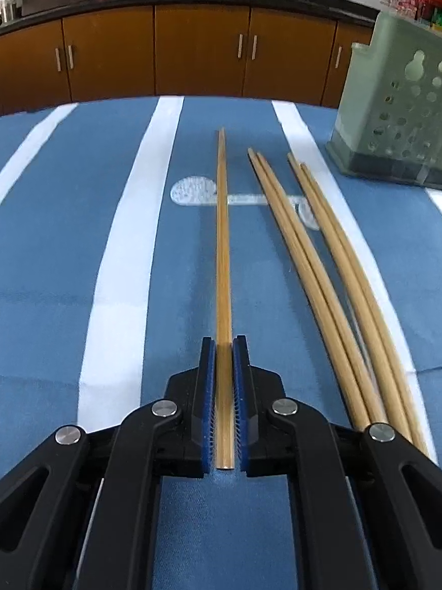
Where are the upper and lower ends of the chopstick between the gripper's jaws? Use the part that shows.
221,129 and 225,469
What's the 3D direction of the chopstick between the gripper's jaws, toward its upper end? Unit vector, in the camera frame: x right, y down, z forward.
x=0.00, y=-0.80, z=0.60
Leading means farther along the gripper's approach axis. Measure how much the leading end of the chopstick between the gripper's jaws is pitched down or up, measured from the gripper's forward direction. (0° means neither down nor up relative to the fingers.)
Up by 33 deg.
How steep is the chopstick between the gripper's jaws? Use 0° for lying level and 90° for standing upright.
1 deg.
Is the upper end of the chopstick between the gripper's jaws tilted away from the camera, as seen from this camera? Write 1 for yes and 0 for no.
1
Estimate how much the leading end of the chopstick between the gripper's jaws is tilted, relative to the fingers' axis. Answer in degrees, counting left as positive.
0
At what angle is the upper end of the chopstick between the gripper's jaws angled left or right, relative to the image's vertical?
Left by 1 deg.
